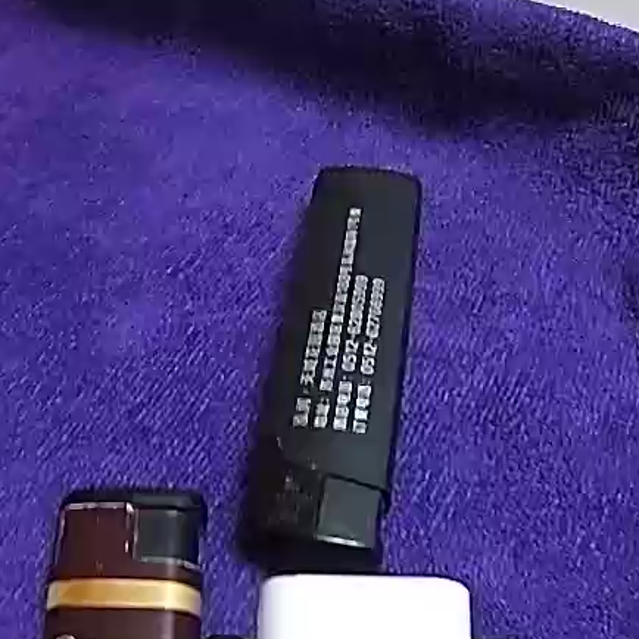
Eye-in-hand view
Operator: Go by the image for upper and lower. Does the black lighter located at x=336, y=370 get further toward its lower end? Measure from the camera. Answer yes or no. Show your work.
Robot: Ends: lower x=303, y=573; upper x=371, y=167
Axis, upper to lower (right, down, forward): (-0.15, 0.78, -0.61)
Result: No.
